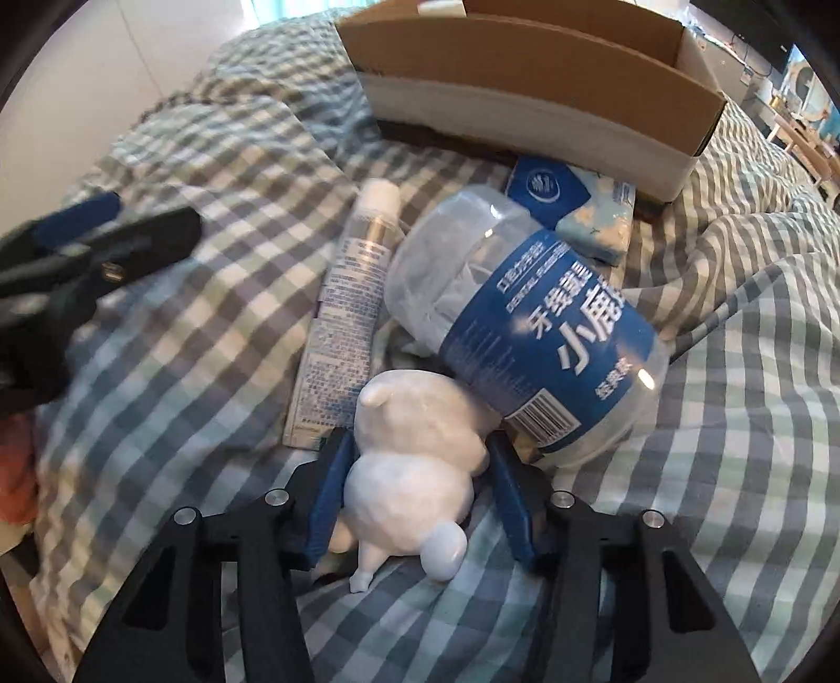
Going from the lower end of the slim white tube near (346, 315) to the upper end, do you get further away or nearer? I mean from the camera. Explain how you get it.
Ends: upper (388, 180); lower (313, 452)
Axis, lower to upper (right, down, forward): x=0.21, y=-0.96, z=0.20
Result: Further away.

